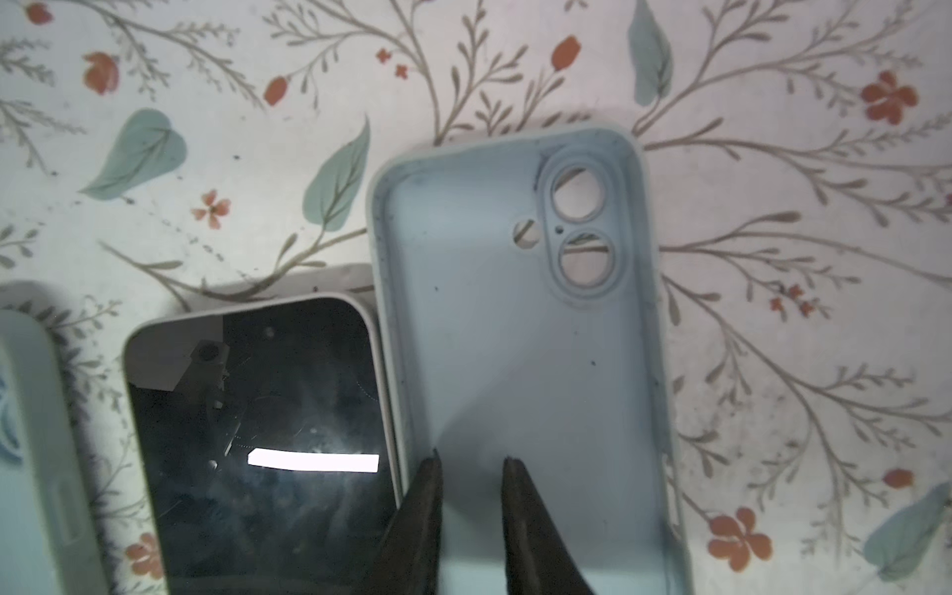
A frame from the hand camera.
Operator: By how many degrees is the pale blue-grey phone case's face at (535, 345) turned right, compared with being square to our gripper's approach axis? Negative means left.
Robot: -2
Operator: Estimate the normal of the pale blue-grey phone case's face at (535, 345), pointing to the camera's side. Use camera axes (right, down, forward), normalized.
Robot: (-0.01, 0.07, -1.00)
